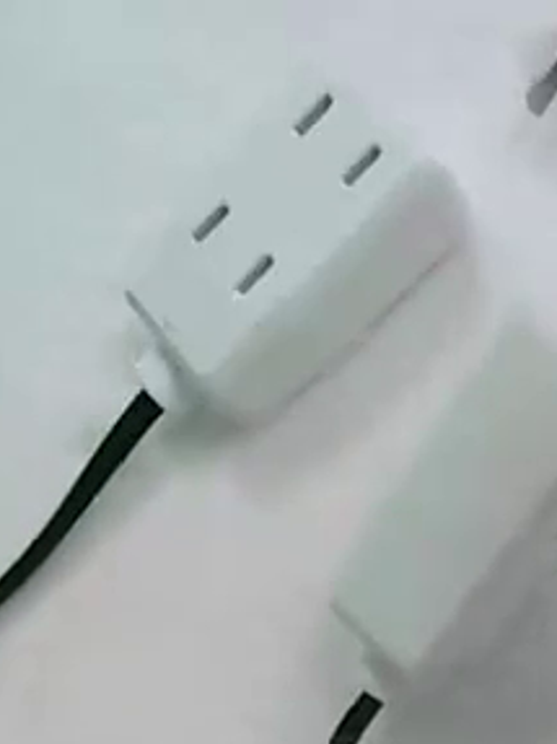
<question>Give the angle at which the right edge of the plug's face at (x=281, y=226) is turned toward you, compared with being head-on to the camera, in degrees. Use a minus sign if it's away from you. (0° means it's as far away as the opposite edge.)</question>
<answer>21</answer>
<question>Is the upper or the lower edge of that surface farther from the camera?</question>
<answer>upper</answer>
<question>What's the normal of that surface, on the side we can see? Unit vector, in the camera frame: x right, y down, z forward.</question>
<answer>x=-0.35, y=-0.24, z=-0.91</answer>
